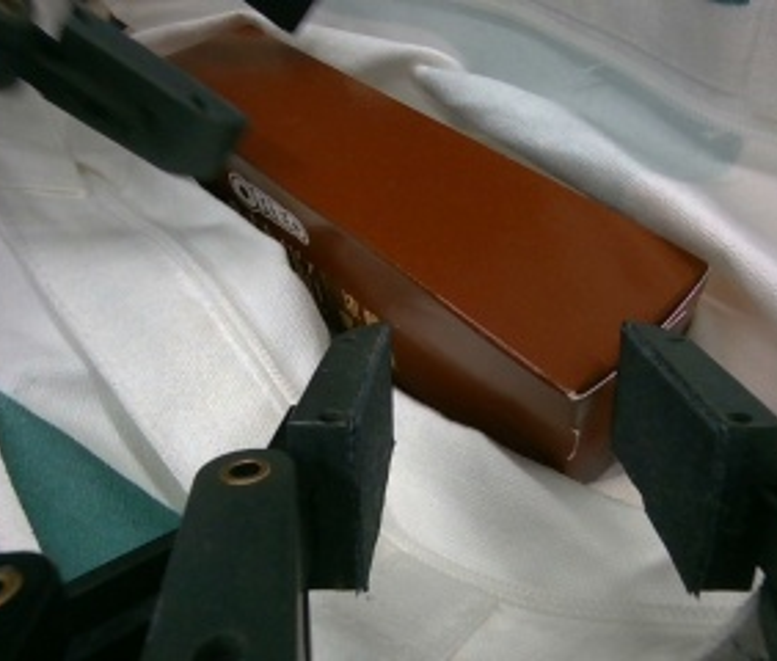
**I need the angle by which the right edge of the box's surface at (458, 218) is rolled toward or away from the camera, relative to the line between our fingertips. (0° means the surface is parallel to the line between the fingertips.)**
Toward the camera by 2°

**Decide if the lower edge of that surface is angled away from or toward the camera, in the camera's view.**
Toward the camera

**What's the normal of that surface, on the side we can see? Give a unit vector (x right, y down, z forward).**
(-0.12, -0.61, -0.78)

